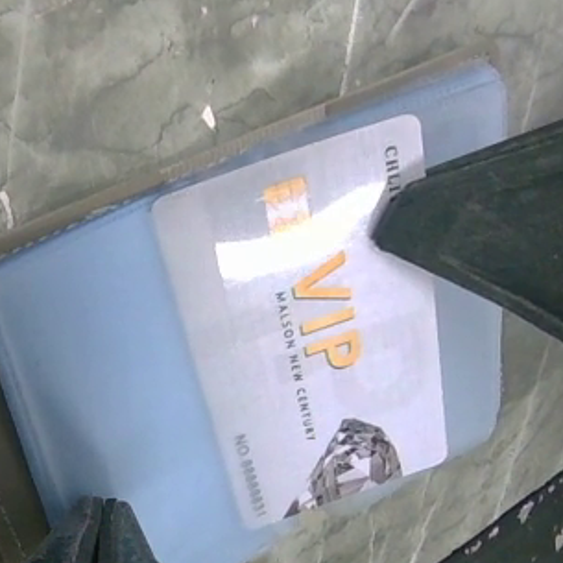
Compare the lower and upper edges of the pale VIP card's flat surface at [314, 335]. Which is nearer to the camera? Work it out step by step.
Normal (right, down, forward): x=0.37, y=0.24, z=-0.90
Result: upper
